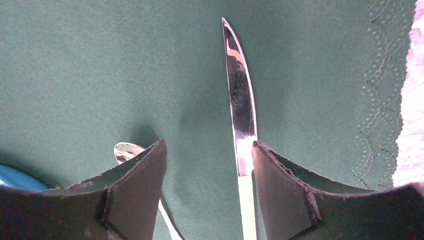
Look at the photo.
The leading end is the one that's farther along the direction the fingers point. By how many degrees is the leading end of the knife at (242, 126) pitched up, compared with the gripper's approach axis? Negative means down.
60
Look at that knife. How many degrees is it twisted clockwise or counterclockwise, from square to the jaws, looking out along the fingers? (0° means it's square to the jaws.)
8 degrees counterclockwise.
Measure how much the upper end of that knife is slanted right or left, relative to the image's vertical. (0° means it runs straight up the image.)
4 degrees left.
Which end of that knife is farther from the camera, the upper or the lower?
The lower end.
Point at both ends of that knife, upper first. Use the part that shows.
(234, 16) and (249, 239)
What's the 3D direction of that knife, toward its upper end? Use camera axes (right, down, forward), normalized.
(-0.12, -0.93, -0.36)
